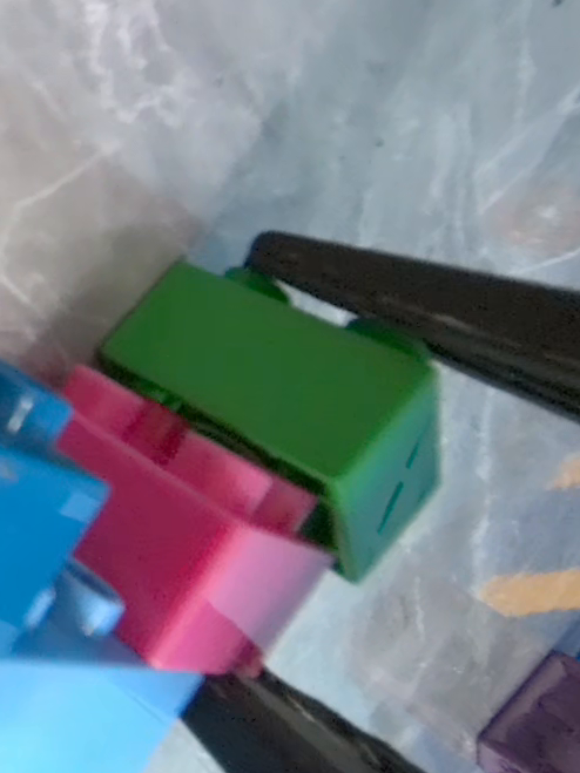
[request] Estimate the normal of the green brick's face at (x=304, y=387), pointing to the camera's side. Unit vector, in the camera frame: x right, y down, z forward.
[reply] x=-0.03, y=-0.46, z=-0.89
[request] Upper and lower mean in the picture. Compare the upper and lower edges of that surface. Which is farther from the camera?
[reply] the upper edge
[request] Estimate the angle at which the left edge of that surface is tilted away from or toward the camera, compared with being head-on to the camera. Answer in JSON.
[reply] {"direction": "away", "degrees": 1}
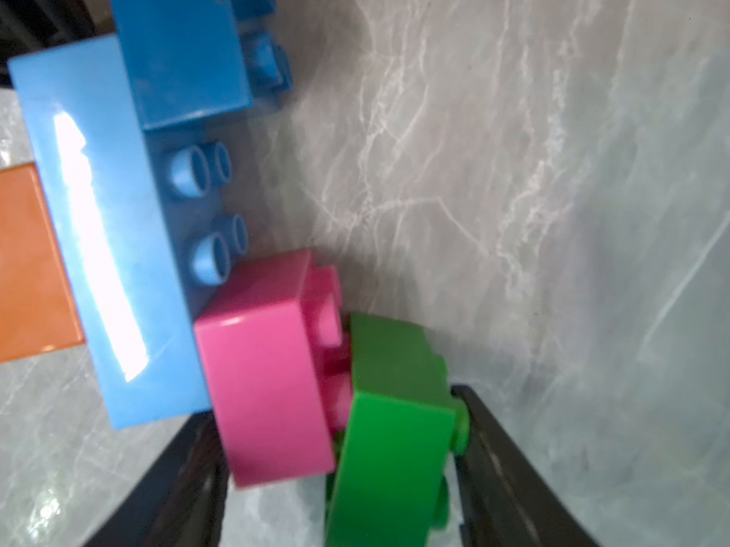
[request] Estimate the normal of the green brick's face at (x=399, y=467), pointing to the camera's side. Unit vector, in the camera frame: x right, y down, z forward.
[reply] x=0.04, y=0.32, z=-0.95
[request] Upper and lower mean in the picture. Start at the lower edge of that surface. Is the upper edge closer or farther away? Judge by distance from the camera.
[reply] closer
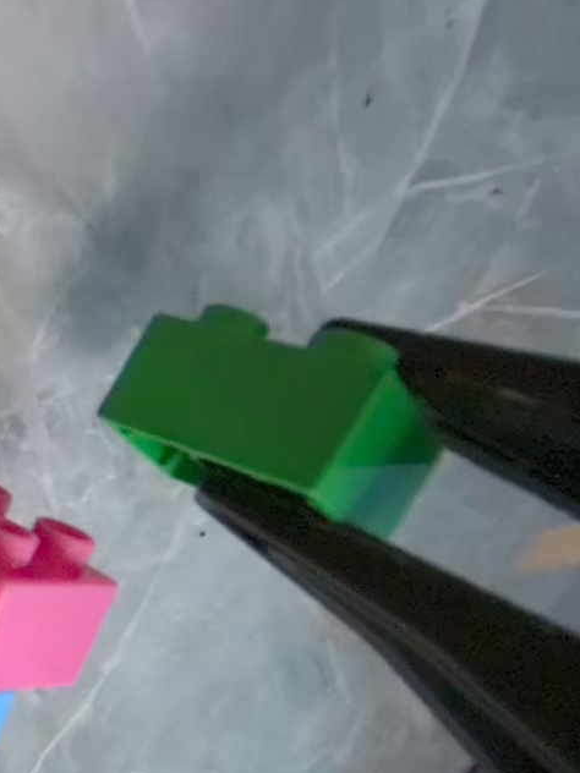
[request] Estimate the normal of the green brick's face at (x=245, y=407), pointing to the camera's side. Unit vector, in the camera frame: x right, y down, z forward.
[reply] x=-0.23, y=-0.35, z=-0.91
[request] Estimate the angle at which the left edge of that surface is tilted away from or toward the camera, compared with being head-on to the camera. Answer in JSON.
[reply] {"direction": "away", "degrees": 15}
